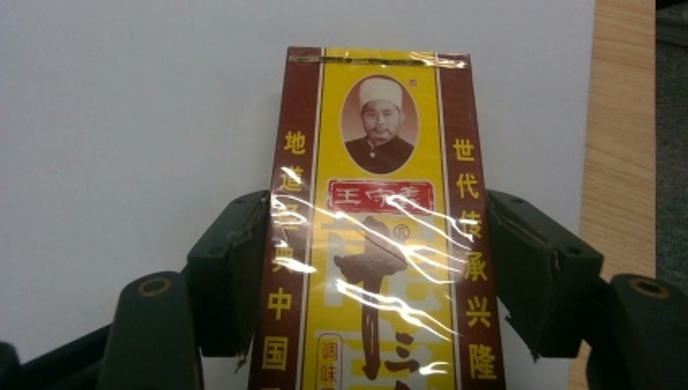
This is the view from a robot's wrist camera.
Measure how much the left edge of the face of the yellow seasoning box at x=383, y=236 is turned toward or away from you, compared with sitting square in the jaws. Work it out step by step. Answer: Normal (right, down, forward): x=0.01, y=-0.34, z=-0.94
Line between the fingertips: x=1.00, y=0.01, z=0.01
Result: 0°
